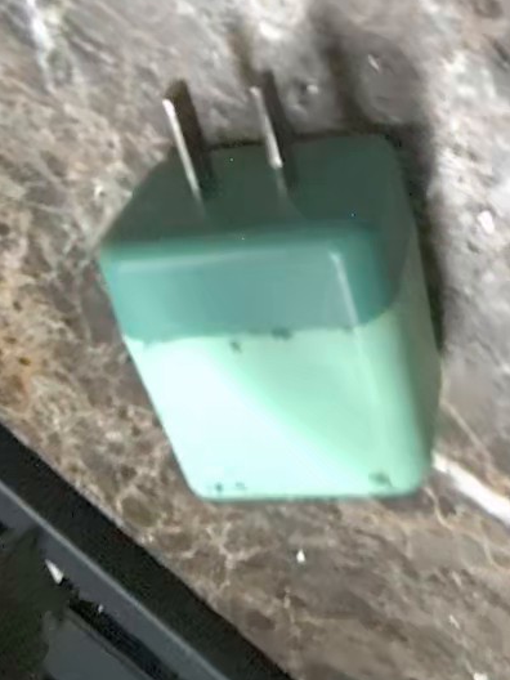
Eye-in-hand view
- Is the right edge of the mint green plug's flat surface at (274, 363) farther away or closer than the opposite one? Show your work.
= Normal (right, down, forward): [-0.27, 0.64, -0.72]
Result: Closer.
